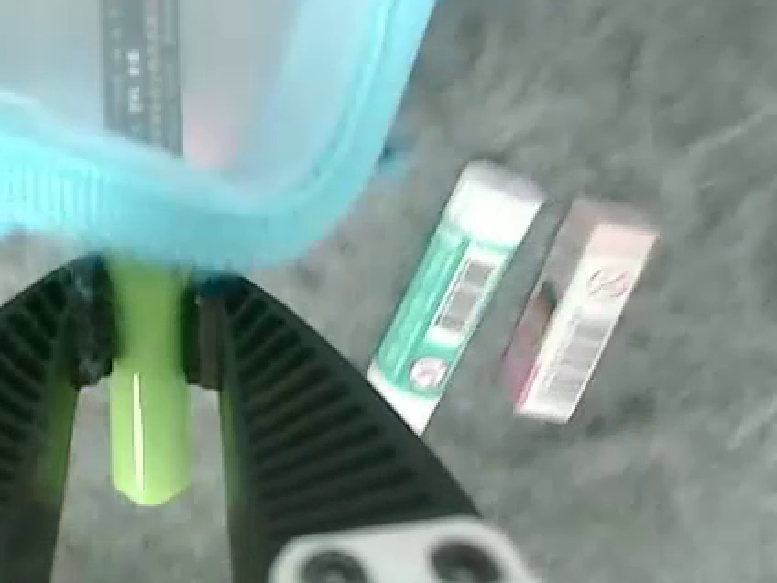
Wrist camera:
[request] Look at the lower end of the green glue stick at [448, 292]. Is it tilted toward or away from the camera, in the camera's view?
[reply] Away.
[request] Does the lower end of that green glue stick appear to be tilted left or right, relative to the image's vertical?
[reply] Left.
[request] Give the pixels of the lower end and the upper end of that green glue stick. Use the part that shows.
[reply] [390, 416] and [506, 170]
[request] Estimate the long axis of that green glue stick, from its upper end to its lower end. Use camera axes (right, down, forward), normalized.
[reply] (-0.37, 0.82, 0.44)
